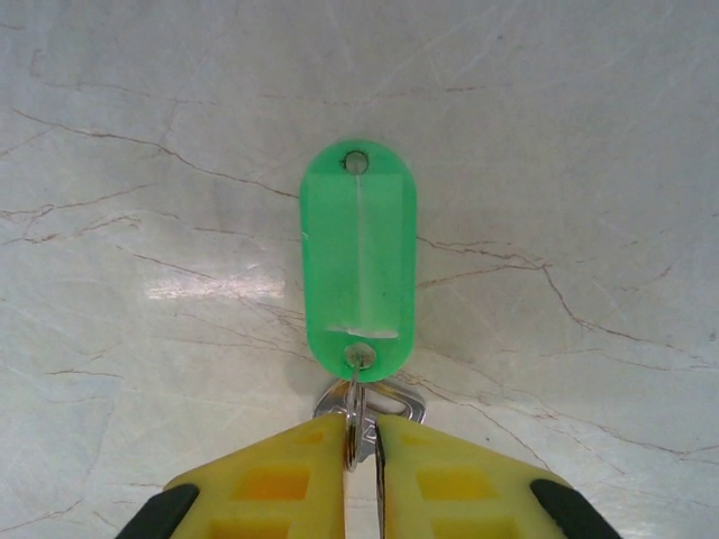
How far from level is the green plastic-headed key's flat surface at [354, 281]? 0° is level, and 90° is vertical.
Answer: 5°.
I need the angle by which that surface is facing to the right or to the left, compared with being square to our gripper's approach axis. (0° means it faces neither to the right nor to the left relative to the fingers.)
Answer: 3° left.
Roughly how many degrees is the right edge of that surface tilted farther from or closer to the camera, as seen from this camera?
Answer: 3° closer.
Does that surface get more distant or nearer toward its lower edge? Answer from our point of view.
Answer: More distant.
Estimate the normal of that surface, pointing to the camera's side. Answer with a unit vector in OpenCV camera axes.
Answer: [-0.05, 0.32, -0.95]
